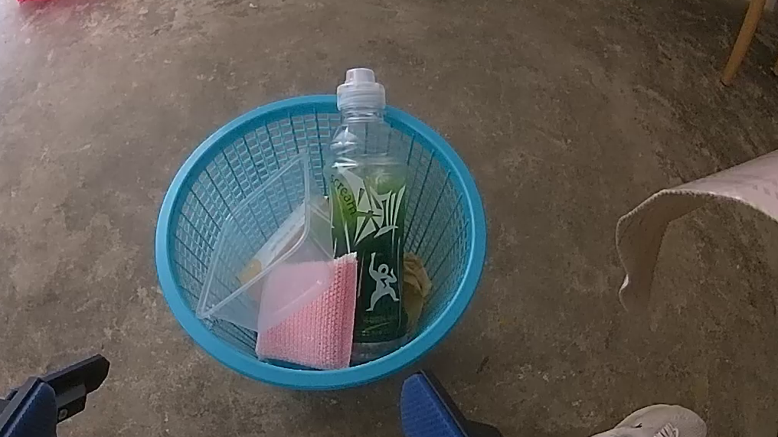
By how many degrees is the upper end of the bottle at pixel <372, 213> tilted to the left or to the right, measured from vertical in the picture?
Left by 5°.
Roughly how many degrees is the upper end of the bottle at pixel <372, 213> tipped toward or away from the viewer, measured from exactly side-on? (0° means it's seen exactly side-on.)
Away by 4°.
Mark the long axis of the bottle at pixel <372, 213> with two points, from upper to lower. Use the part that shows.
<354, 68> and <381, 359>
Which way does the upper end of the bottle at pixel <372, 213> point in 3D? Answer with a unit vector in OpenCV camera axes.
x=-0.09, y=-0.99, z=0.05
